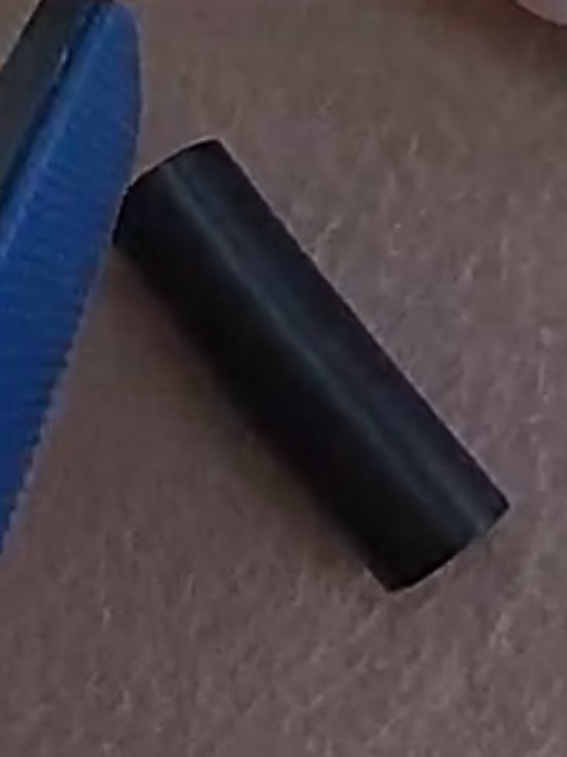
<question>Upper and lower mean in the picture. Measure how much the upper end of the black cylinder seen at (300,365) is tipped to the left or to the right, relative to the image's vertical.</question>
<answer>to the left by 39 deg</answer>
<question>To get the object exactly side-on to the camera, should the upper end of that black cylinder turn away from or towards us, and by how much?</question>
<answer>turn it towards us by 2 deg</answer>
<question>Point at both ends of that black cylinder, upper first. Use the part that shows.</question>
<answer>(148,166) and (460,556)</answer>
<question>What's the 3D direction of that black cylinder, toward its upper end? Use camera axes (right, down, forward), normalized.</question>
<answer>[-0.60, -0.80, 0.03]</answer>
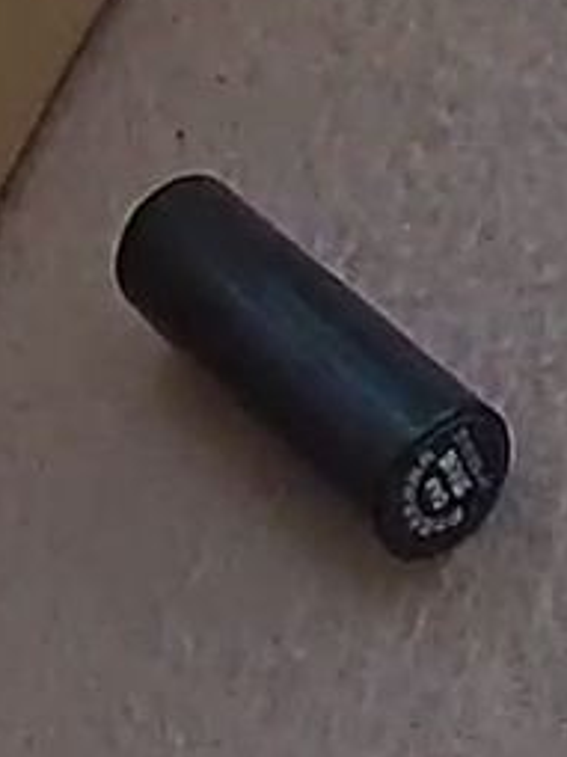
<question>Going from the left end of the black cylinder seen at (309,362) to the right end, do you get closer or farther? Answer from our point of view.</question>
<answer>closer</answer>
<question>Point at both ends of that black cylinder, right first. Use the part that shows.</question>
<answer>(484,515) and (139,205)</answer>
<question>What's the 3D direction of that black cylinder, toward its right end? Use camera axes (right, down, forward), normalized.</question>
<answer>[0.58, 0.50, -0.65]</answer>
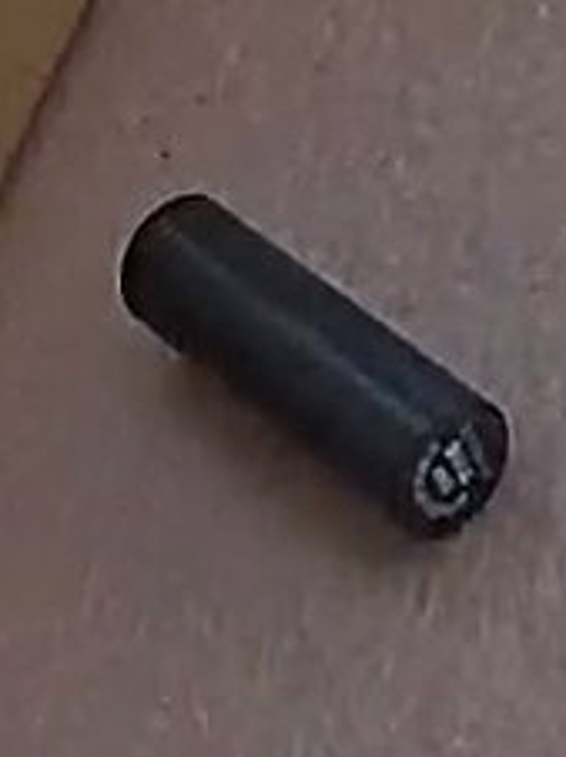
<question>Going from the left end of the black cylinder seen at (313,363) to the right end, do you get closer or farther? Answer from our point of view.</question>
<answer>closer</answer>
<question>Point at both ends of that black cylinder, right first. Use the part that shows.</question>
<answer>(490,500) and (139,223)</answer>
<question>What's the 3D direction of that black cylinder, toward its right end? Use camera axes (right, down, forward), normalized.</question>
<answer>[0.61, 0.47, -0.63]</answer>
